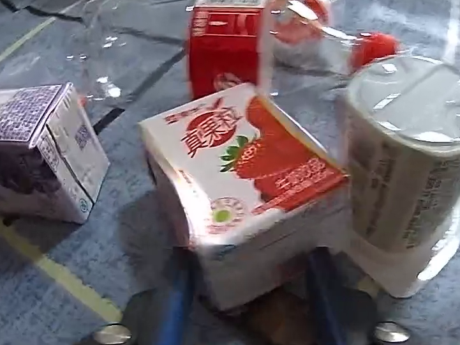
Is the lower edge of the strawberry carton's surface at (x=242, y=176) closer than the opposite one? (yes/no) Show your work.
Normal (right, down, forward): (-0.20, -0.65, -0.73)
Result: yes
